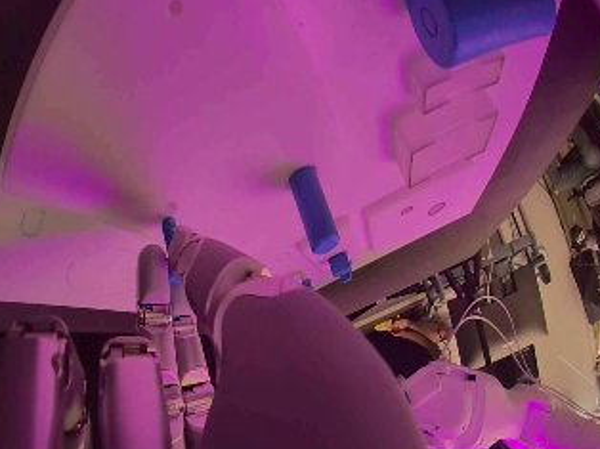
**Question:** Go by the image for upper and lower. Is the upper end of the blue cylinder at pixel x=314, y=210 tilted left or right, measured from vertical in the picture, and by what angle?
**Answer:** 19 deg left

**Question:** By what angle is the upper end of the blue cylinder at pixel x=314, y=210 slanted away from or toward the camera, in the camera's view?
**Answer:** 30 deg away

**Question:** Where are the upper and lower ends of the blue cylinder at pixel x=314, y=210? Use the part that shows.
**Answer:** x=300, y=168 and x=328, y=252

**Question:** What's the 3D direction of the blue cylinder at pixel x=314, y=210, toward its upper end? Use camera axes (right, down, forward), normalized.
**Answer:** [-0.31, -0.82, 0.48]

